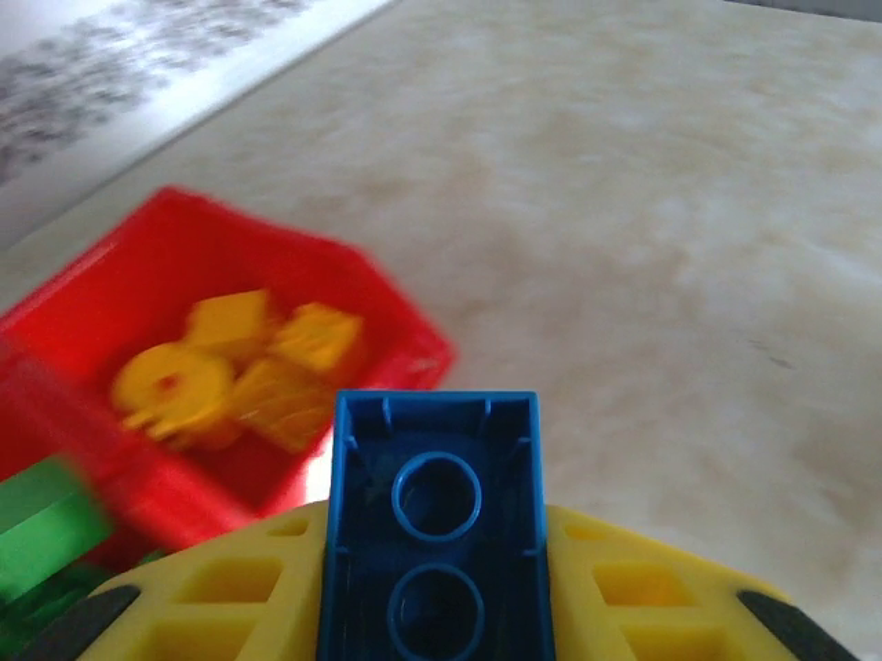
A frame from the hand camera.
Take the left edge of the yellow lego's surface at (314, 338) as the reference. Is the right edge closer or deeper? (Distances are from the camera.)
closer
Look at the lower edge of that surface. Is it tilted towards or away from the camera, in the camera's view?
towards
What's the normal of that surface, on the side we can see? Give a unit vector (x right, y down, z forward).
x=-0.12, y=-0.55, z=-0.83
